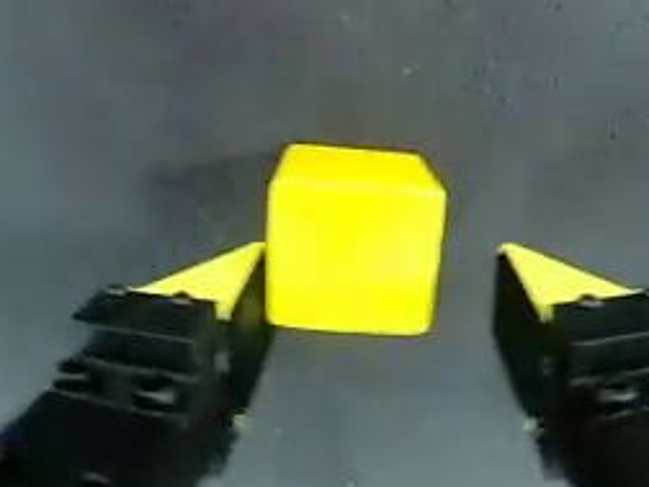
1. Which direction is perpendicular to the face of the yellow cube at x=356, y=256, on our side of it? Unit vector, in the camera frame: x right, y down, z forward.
[-0.05, 0.36, -0.93]
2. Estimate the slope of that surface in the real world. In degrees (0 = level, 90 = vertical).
1 deg
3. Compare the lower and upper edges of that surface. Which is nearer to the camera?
the upper edge
